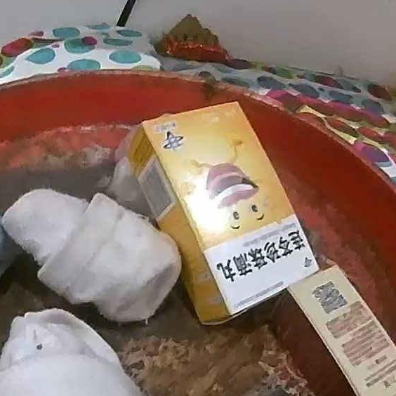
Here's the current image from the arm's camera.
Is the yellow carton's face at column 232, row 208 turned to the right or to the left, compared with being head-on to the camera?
right

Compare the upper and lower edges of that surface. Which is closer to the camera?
lower

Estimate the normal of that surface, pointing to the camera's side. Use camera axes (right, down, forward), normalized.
[0.38, -0.37, -0.85]

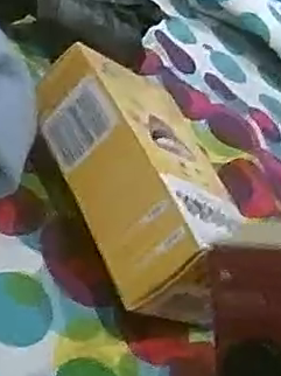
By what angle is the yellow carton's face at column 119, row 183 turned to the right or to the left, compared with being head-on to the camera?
37 deg left

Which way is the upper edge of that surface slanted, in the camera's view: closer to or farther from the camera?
farther

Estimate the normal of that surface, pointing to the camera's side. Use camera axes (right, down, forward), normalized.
[-0.56, -0.23, -0.80]

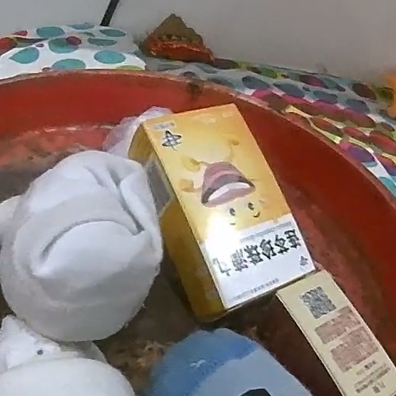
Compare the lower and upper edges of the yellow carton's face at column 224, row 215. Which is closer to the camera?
lower

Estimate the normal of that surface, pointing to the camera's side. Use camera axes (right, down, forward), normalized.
[0.38, -0.39, -0.84]

